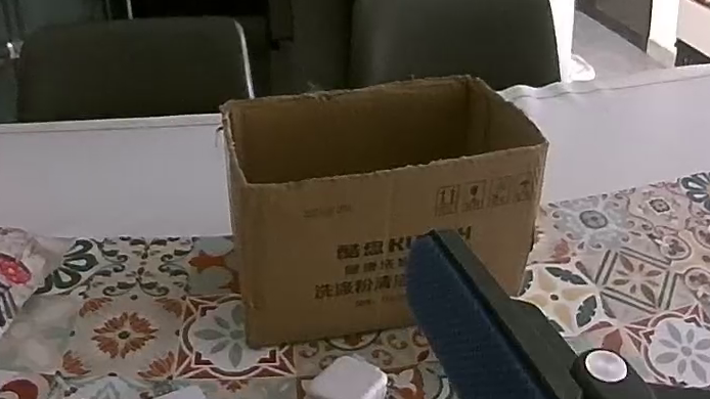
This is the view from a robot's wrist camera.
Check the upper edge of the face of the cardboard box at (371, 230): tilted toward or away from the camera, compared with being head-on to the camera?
toward
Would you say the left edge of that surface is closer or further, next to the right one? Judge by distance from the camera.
closer
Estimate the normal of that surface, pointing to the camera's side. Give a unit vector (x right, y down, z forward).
(0.23, 0.52, -0.82)
